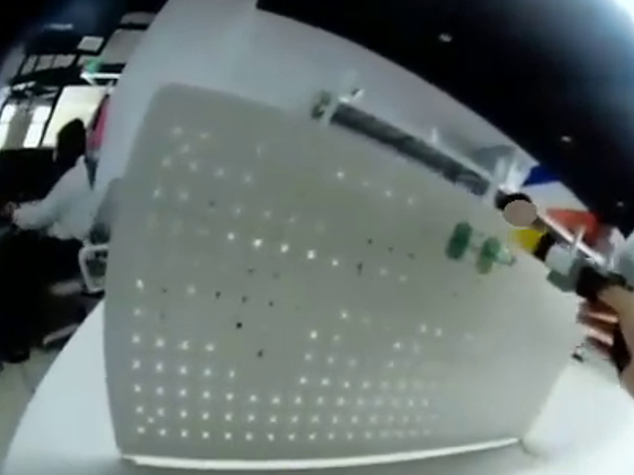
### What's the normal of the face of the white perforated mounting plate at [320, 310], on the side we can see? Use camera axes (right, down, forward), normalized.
[0.24, 0.16, -0.96]

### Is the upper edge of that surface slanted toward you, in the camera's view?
Yes.

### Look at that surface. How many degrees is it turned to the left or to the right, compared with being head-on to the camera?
16° right.

